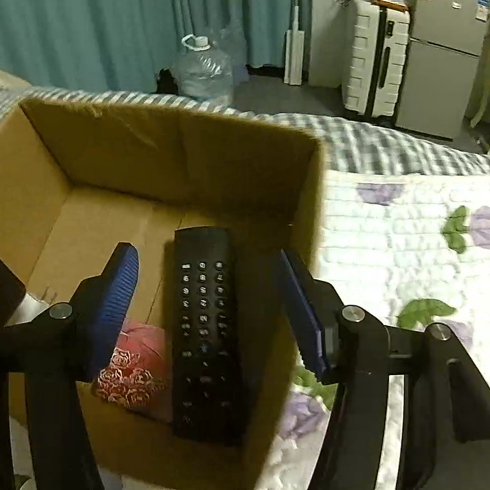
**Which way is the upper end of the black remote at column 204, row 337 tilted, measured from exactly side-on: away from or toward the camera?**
Away from the camera

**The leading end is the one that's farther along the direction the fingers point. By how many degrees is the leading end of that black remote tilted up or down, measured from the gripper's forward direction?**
37 deg up

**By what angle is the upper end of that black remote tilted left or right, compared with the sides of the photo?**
0 deg

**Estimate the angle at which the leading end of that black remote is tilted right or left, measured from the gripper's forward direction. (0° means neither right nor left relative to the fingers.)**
0 deg

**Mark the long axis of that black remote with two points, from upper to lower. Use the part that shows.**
column 205, row 226 and column 204, row 445

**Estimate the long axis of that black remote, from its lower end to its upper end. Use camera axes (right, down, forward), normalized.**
[-0.06, -0.91, 0.41]

